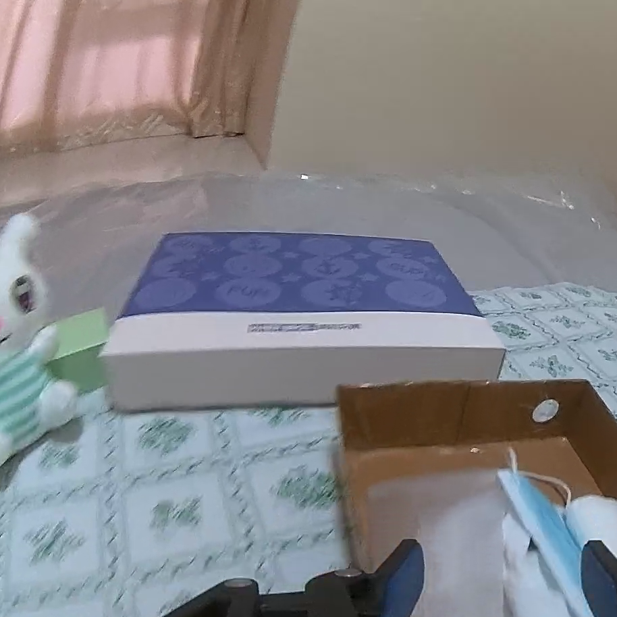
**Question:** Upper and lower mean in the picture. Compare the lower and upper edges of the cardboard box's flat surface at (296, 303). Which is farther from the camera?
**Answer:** upper

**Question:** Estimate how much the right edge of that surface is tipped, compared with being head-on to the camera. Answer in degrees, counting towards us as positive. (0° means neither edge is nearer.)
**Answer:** -5

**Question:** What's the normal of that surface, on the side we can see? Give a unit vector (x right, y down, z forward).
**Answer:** x=0.05, y=-0.88, z=-0.47

